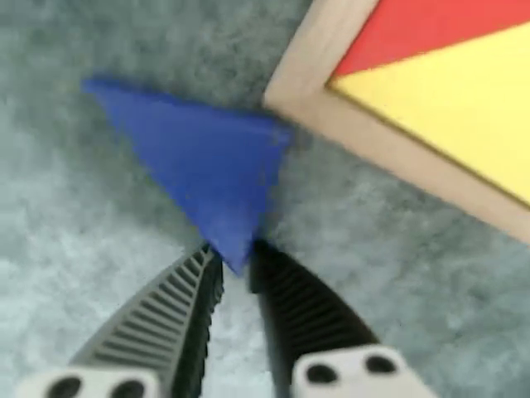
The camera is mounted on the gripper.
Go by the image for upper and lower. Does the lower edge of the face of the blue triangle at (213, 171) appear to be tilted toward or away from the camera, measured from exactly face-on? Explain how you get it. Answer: Normal (right, down, forward): [0.07, 0.42, -0.91]
Result: Away.
